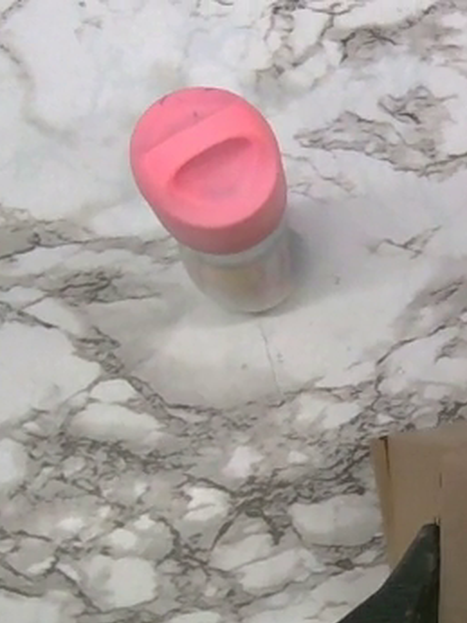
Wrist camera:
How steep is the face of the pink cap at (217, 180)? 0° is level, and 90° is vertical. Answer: 24 degrees
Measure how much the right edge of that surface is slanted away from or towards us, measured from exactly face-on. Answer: 4 degrees away
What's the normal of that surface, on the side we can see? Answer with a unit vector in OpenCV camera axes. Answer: (0.09, 0.16, -0.98)
